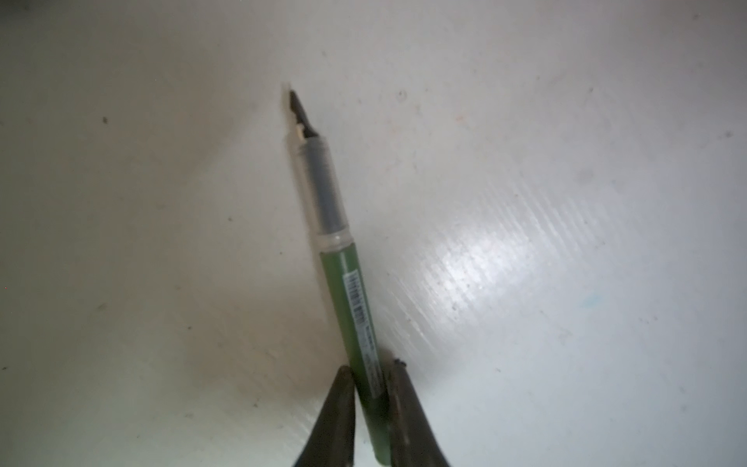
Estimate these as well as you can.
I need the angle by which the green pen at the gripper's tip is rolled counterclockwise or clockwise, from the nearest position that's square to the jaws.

counterclockwise by 14 deg

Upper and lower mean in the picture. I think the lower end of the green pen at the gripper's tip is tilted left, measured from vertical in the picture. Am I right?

no

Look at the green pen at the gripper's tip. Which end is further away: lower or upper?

the lower end

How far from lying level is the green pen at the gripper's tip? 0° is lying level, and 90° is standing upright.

4 deg

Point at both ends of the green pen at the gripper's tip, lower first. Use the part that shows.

390,464 and 297,89

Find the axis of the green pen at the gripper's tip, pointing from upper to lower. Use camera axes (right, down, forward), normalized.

(0.23, 0.96, 0.13)

